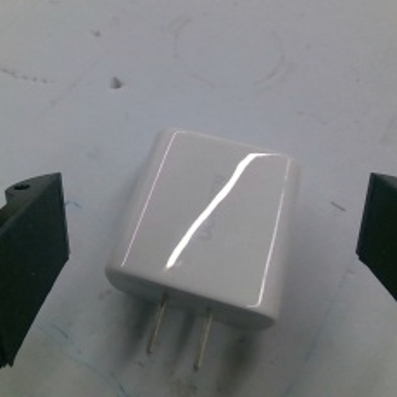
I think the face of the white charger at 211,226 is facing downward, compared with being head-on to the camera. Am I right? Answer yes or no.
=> No
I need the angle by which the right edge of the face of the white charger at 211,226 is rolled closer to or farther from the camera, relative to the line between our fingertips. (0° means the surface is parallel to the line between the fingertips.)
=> 0 degrees
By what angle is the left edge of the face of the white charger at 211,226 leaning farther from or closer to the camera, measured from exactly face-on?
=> 5 degrees closer to the camera
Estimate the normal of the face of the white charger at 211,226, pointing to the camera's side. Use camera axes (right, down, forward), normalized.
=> x=0.05, y=-0.46, z=-0.89
